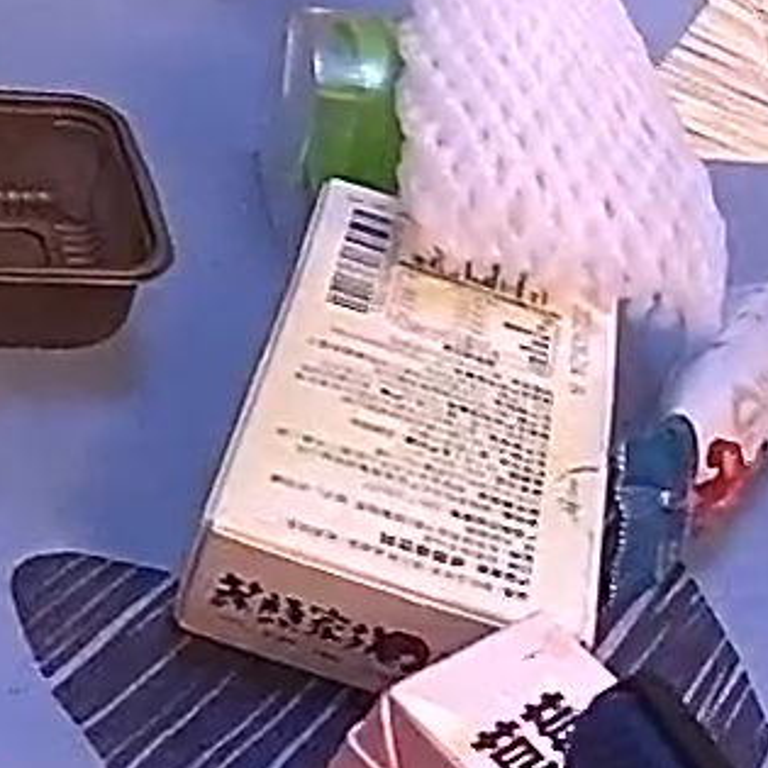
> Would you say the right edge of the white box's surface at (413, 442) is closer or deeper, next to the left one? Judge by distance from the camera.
deeper
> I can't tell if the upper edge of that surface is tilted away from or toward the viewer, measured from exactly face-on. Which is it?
away from the viewer
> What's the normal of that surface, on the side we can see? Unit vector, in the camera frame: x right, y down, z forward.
x=0.26, y=-0.72, z=-0.64
